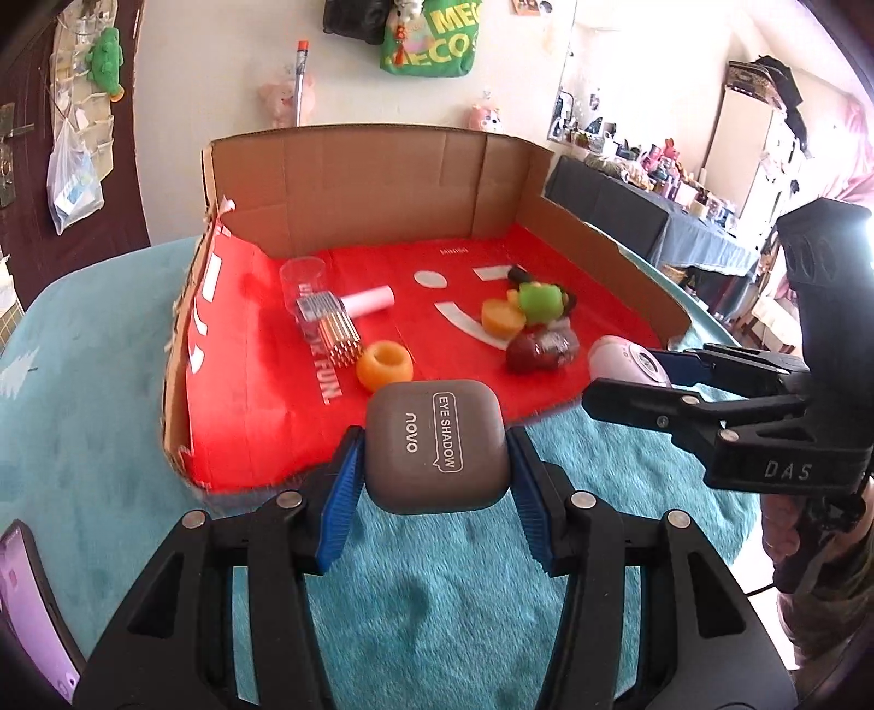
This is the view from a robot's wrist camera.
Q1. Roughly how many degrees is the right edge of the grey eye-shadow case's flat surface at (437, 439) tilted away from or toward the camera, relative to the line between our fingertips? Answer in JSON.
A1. {"direction": "away", "degrees": 3}

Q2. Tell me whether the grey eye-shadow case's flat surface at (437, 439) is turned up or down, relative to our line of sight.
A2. Up

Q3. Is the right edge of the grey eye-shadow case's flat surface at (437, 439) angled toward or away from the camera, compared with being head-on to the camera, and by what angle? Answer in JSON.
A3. {"direction": "away", "degrees": 4}

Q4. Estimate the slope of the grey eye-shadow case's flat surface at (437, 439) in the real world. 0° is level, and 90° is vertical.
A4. 7°

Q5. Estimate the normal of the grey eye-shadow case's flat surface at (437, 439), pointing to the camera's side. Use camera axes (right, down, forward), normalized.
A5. x=0.07, y=-0.64, z=-0.76

